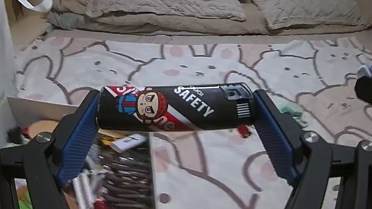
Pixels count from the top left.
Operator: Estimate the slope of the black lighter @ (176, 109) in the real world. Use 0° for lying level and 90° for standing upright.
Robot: 2 deg
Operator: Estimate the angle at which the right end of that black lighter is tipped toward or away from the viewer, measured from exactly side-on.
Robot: 0 deg
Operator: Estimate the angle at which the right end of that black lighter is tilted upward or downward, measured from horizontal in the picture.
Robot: 1 deg up
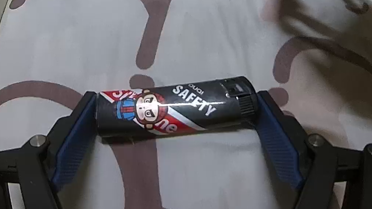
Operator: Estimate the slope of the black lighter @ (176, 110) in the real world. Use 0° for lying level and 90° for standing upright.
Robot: 0 deg
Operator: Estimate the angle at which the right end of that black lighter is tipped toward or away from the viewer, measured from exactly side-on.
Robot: 1 deg away
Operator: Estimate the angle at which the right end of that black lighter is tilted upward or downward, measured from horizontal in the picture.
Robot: 7 deg up
